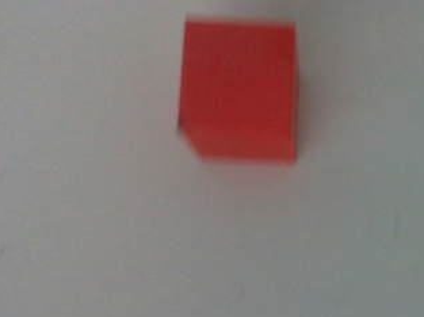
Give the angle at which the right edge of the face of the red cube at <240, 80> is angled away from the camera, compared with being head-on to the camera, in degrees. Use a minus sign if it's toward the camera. -5
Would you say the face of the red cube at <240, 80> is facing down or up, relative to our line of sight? up
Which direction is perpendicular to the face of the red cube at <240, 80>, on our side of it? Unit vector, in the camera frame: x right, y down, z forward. [-0.14, -0.19, -0.97]
